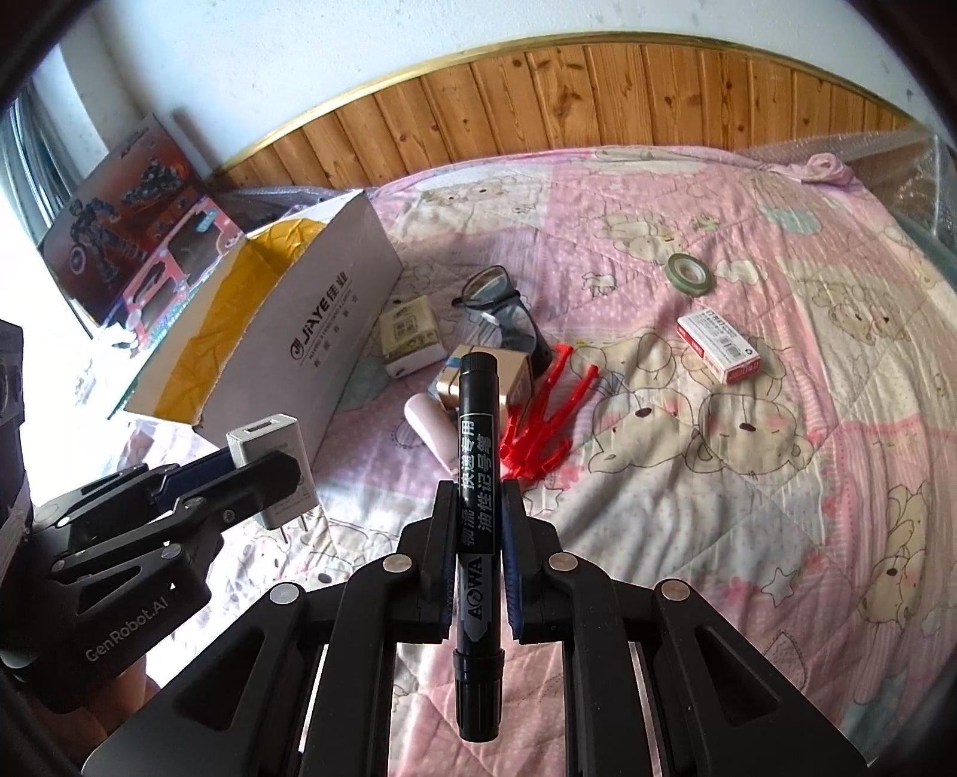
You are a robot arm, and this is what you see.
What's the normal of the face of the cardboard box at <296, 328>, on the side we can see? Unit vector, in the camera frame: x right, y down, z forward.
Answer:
x=0.94, y=0.02, z=-0.33
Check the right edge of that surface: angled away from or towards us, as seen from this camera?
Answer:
Away from us.
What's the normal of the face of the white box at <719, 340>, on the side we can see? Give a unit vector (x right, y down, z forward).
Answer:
x=-0.33, y=-0.67, z=-0.67
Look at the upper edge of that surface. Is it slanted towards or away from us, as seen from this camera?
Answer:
Away from us.
